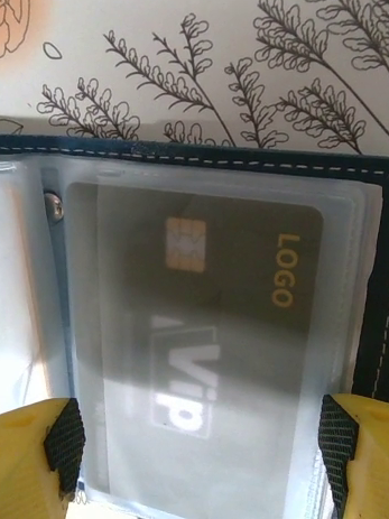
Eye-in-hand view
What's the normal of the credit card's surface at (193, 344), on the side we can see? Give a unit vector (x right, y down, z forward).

(-0.27, 0.33, -0.91)

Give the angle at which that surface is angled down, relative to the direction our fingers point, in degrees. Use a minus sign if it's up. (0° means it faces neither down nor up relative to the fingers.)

-7

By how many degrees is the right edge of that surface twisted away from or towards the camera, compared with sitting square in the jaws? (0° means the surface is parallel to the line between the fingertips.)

16° towards

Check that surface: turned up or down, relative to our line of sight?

Down

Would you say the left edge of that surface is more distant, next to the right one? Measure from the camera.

Yes

